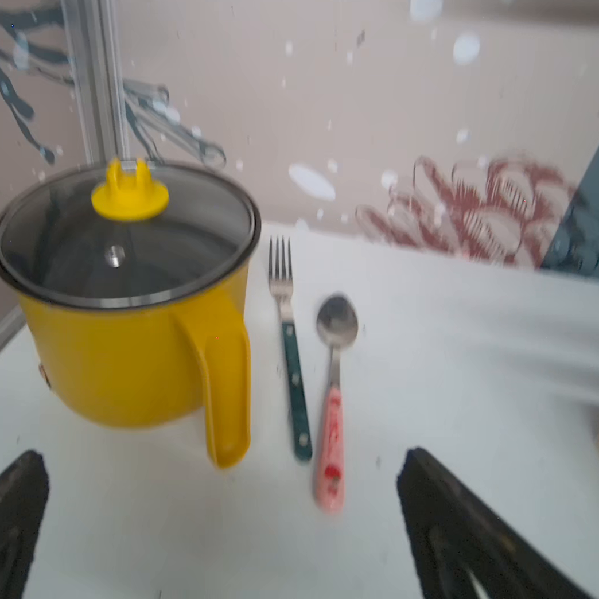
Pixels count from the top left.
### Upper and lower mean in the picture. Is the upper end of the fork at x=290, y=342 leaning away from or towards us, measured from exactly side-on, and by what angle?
Away by 48°

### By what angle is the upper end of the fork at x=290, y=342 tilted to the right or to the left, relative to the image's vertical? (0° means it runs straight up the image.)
Left by 7°

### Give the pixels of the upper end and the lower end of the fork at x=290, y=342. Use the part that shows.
x=276, y=237 and x=305, y=461

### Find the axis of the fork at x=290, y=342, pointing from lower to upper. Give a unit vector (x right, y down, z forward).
(-0.11, -0.64, 0.76)

